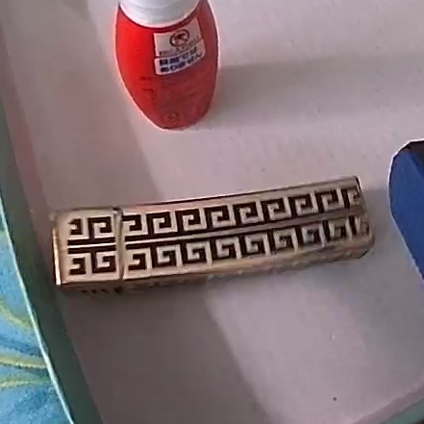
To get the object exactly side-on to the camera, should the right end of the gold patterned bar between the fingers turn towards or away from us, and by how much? Turn it towards us by 7 degrees.
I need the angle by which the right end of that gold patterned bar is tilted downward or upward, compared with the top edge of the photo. Up by 8 degrees.
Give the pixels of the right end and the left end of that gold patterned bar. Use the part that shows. [369, 212] and [52, 256]
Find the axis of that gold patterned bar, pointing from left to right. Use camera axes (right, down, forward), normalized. x=0.98, y=-0.13, z=0.12
